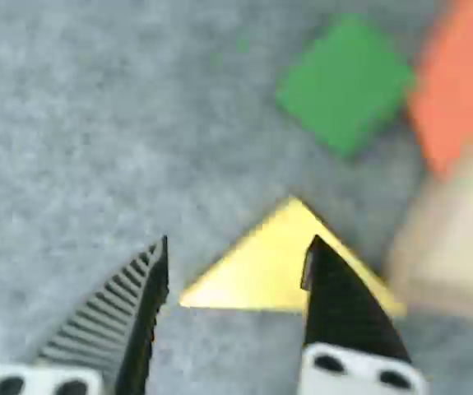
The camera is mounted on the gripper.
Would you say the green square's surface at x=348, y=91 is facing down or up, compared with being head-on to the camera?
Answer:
Down
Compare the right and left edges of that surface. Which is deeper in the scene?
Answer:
Right
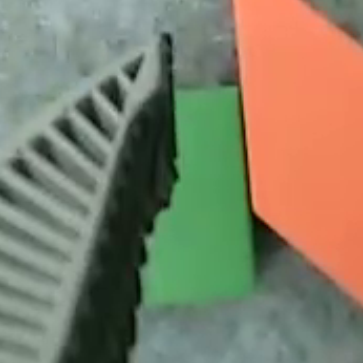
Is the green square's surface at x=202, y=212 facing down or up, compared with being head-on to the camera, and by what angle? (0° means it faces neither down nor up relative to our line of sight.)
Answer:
0 degrees
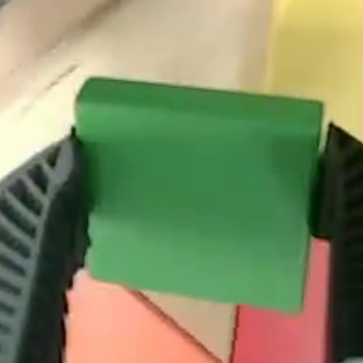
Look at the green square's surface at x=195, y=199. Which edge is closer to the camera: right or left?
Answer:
Right
